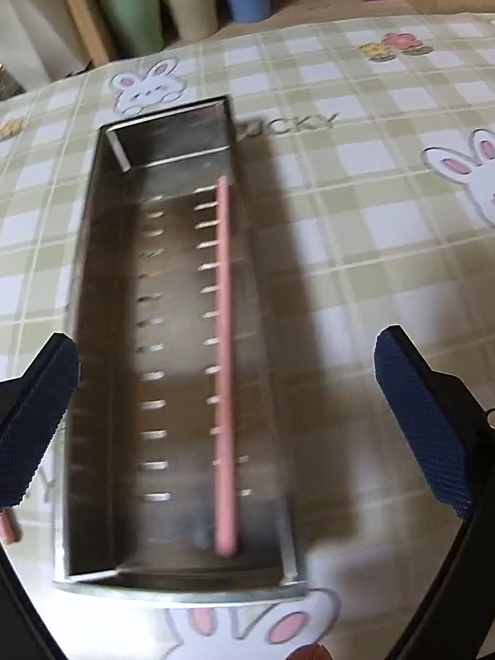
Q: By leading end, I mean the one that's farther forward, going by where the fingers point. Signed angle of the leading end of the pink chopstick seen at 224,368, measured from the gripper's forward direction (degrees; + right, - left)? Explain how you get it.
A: Ends: upper 223,176; lower 225,557
Axis, lower to upper (right, down, forward): x=-0.04, y=-0.89, z=0.45
Fingers: x=-0.06, y=-0.48, z=0.88
Result: 0
